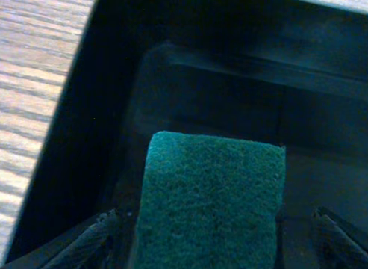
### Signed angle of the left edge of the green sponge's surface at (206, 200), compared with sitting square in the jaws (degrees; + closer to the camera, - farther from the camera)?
3

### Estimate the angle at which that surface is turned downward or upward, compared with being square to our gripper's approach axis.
Upward by 40 deg.

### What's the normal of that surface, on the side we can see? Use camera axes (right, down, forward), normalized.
[-0.08, -0.24, -0.97]

